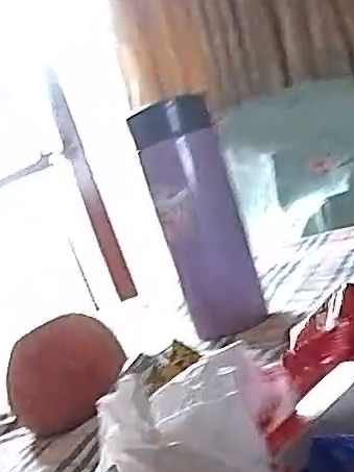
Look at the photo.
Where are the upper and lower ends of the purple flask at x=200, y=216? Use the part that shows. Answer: x=165, y=100 and x=236, y=334
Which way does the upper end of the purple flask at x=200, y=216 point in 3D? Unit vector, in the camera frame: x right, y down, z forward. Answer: [-0.32, -0.95, -0.01]
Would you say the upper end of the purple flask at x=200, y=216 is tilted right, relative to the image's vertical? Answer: No.
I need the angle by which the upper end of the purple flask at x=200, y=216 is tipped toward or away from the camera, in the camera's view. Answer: 0 degrees.
